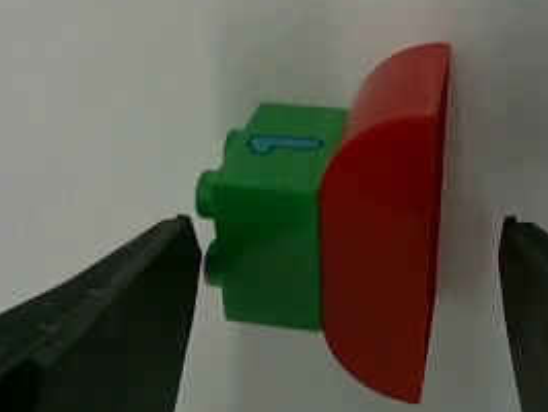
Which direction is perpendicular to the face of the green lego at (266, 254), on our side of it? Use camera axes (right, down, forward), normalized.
x=-0.33, y=0.52, z=-0.79
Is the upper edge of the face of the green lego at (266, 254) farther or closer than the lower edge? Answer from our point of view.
Closer
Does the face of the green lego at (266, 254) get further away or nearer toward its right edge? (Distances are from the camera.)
Nearer
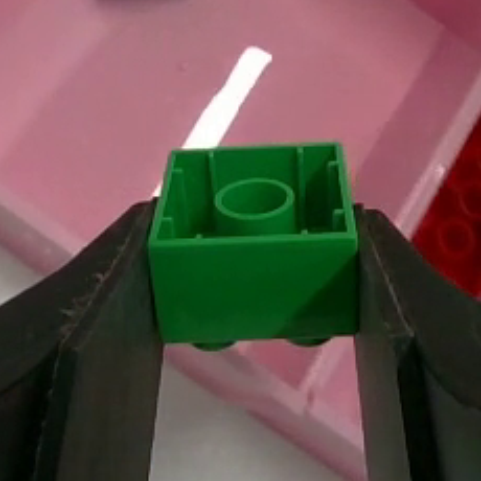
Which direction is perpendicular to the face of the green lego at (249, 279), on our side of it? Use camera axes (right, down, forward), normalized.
x=-0.05, y=0.53, z=-0.85
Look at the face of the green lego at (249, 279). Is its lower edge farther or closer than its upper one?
Farther
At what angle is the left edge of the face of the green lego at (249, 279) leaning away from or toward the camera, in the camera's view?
2 degrees away
